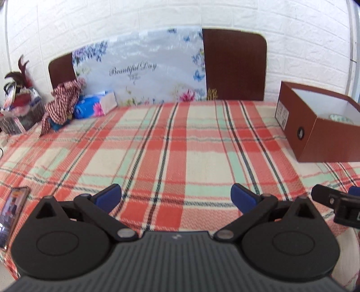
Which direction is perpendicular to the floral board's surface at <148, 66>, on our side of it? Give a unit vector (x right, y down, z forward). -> [-0.07, 0.55, -0.83]
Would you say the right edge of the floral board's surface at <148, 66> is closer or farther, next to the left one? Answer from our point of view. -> Closer.
